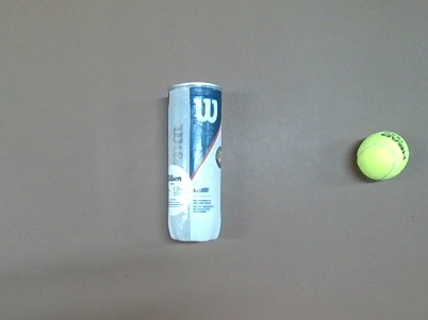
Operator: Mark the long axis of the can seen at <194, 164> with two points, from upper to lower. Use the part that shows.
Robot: <196, 82> and <193, 240>
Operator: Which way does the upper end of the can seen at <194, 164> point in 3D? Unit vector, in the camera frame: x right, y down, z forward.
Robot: [0.02, -1.00, 0.02]
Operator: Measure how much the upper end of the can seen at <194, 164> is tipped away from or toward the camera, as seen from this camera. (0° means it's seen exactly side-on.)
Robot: Away by 1 degree.
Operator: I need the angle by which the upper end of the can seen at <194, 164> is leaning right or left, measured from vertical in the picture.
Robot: Right by 1 degree.
